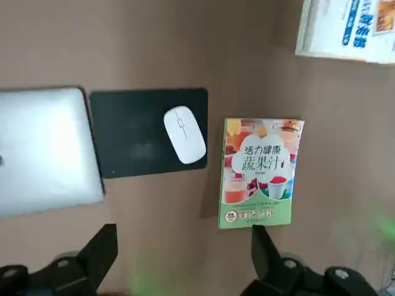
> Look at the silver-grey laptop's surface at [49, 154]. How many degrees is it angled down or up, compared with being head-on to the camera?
21 degrees down
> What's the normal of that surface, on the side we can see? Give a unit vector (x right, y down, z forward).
[0.26, 0.32, -0.91]
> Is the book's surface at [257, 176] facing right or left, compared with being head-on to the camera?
right
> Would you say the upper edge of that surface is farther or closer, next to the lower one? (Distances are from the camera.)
closer
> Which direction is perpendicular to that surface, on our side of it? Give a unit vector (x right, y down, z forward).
[0.23, 0.22, -0.95]
